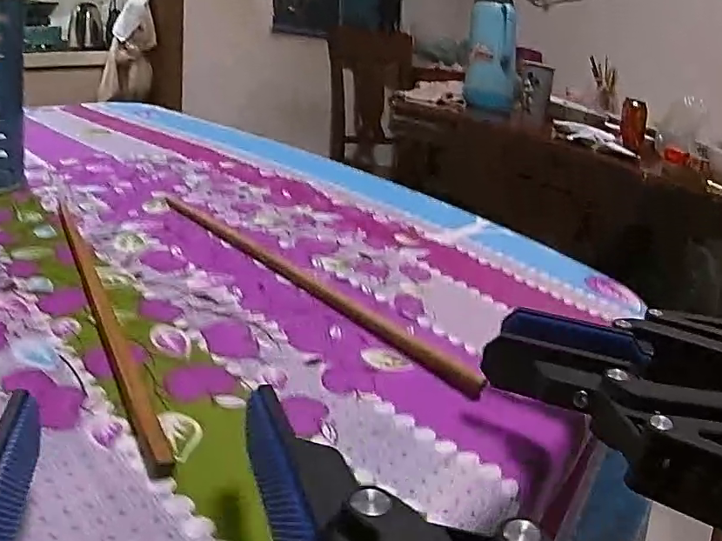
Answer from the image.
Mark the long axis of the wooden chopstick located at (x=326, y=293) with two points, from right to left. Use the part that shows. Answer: (x=482, y=391) and (x=166, y=198)
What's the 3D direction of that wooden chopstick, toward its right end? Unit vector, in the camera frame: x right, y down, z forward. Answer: x=0.73, y=0.38, z=-0.56
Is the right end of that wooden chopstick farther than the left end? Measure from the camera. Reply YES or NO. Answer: NO
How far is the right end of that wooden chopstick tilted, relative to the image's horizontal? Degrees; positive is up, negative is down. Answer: -31
